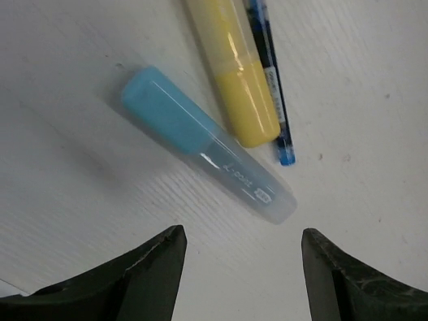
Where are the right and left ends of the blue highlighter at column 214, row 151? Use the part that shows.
column 289, row 216 and column 132, row 78
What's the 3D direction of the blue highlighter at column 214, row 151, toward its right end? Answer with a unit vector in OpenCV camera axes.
[0.69, 0.59, 0.43]
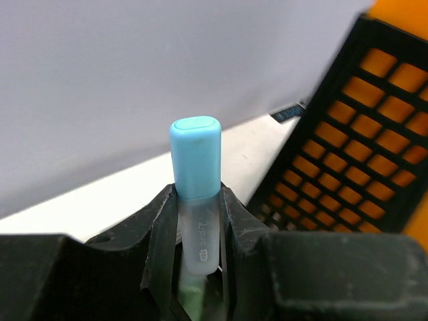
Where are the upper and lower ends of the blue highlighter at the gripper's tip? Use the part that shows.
column 194, row 116 and column 203, row 275
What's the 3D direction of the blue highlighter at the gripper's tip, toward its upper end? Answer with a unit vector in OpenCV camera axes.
[-0.01, -0.84, -0.54]
